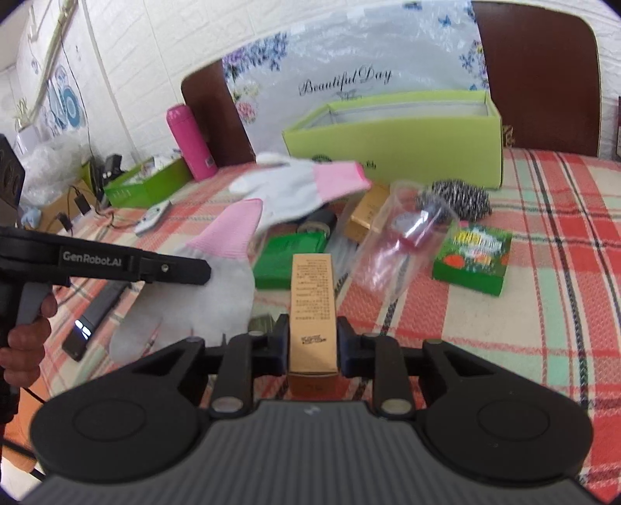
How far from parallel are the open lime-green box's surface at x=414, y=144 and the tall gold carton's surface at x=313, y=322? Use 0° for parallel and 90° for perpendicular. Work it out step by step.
Normal (right, down, forward): [-0.42, 0.68, -0.60]
Other normal: [-0.05, -0.73, -0.68]
Result: 86 degrees
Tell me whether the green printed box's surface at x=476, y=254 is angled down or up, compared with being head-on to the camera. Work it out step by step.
Normal (right, down, forward): [-0.27, -0.76, -0.60]
Result: up
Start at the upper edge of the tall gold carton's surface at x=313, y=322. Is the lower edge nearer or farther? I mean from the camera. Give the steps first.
Normal (right, down, forward): [-0.05, -0.73, -0.68]
Result: nearer
